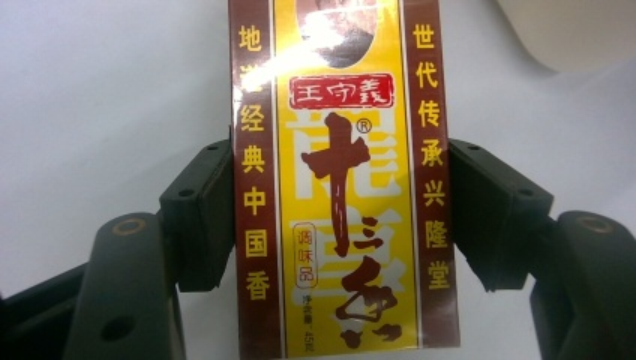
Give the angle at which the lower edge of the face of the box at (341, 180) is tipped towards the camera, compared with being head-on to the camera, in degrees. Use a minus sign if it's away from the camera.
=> 3
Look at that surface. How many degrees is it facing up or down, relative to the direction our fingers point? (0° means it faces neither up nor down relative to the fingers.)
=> 21° up
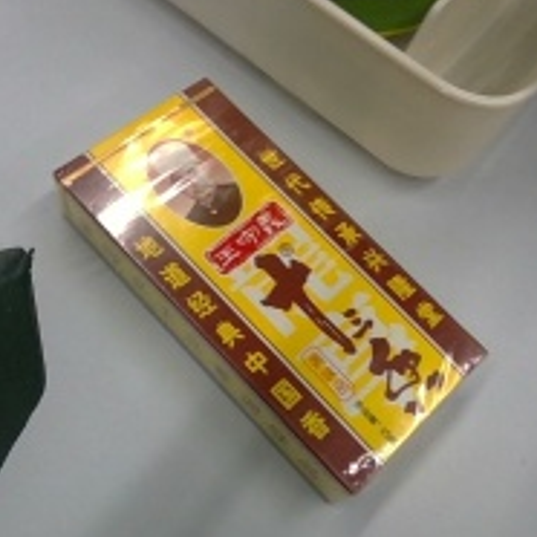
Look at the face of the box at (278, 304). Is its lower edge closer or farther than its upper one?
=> Closer
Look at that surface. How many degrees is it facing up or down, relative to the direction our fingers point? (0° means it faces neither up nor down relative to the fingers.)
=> 40° up
